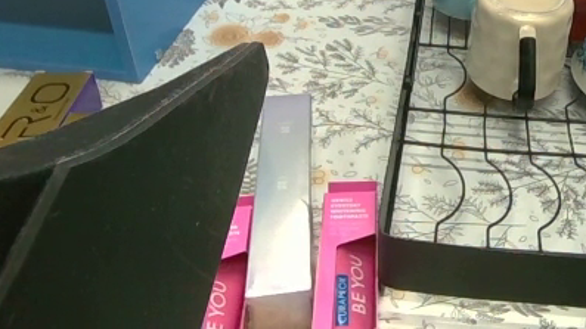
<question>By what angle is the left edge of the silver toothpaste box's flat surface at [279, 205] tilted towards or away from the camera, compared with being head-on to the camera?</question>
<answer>6° away</answer>
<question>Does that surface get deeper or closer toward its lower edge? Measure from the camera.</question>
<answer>Closer</answer>
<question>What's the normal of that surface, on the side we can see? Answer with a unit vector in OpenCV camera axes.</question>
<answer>(-0.07, -0.65, -0.76)</answer>
